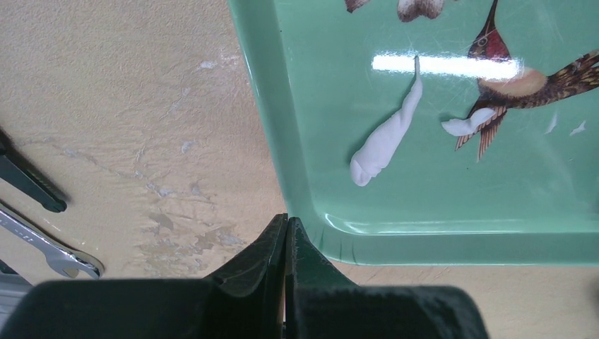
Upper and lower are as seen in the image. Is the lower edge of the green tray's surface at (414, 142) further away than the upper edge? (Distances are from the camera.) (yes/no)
Yes
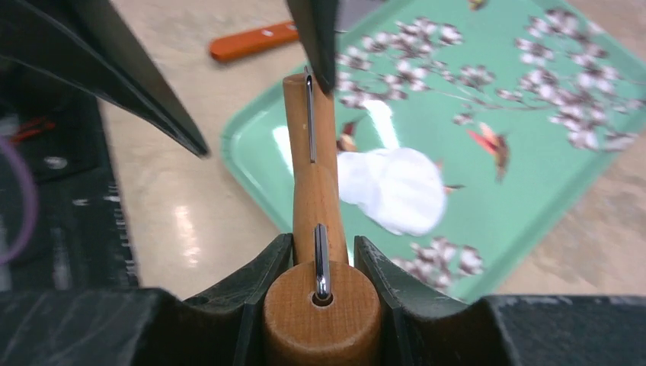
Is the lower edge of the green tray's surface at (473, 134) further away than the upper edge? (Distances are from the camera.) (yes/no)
No
